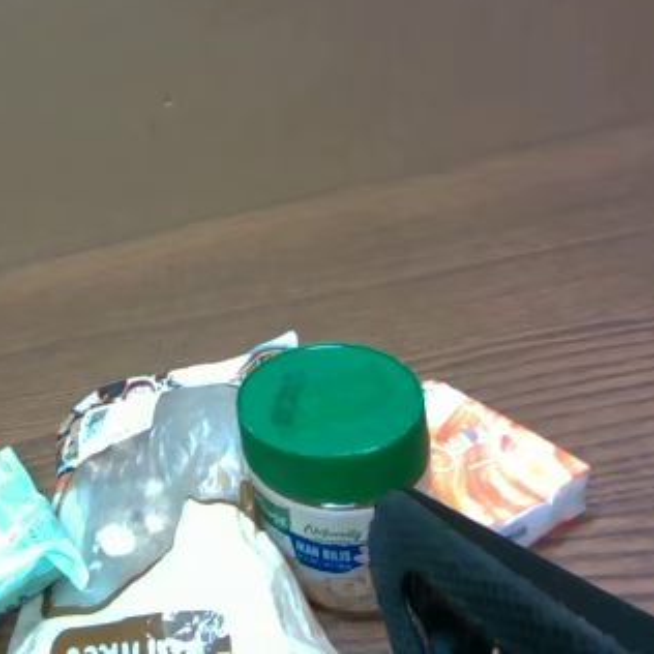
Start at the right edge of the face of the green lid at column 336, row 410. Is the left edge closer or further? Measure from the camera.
Further.
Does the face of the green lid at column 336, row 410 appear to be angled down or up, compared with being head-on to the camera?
Up.
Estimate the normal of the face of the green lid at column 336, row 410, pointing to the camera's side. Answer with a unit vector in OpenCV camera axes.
(-0.13, -0.81, -0.57)
